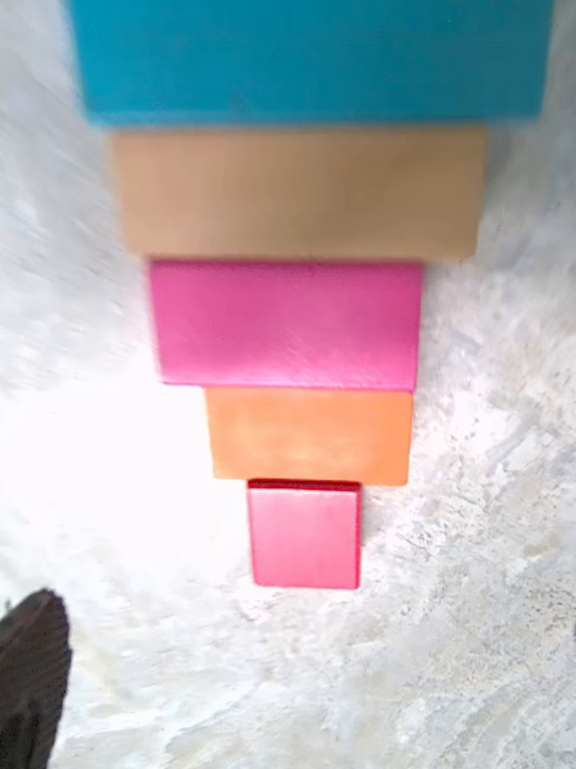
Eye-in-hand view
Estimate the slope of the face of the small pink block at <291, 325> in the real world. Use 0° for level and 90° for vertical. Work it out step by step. Normal (right, down, forward): x=-0.06, y=0.38, z=-0.92
Up: x=-0.08, y=0.40, z=-0.91
Result: 2°.
